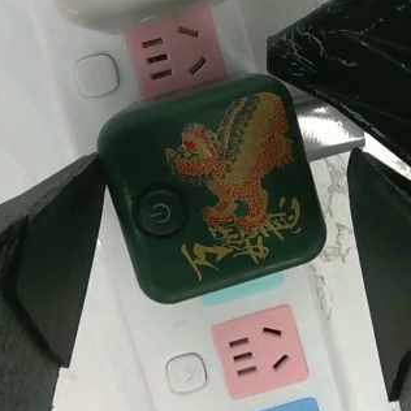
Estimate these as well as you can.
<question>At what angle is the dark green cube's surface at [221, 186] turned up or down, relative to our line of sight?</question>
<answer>13 degrees down.</answer>
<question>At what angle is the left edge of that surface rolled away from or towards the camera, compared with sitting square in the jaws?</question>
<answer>4 degrees towards the camera.</answer>
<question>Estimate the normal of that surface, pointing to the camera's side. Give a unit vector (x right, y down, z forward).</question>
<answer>(0.02, 0.26, -0.96)</answer>
